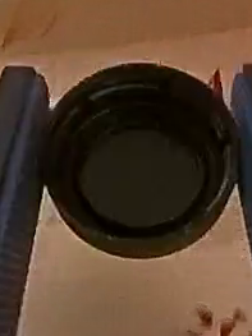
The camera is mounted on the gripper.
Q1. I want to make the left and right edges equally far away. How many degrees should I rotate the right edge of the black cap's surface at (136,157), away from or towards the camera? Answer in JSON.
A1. {"turn": "none", "degrees": 0}

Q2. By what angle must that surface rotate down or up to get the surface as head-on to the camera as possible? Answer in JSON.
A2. {"turn": "down", "degrees": 4}

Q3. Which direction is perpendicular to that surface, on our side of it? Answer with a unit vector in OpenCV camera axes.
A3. [-0.01, -0.06, -1.00]

